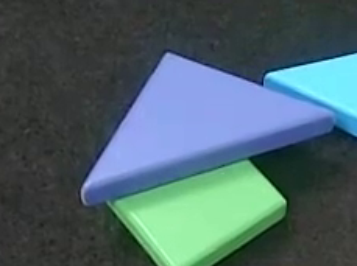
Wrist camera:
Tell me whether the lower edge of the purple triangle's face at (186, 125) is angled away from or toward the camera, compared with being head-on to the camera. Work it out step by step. Normal (right, down, forward): (-0.06, -0.57, -0.82)
Result: Toward.
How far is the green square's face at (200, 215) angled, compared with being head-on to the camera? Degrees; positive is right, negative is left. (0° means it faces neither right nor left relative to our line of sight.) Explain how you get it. Normal (right, down, forward): (-0.06, -0.56, -0.83)
Result: -3
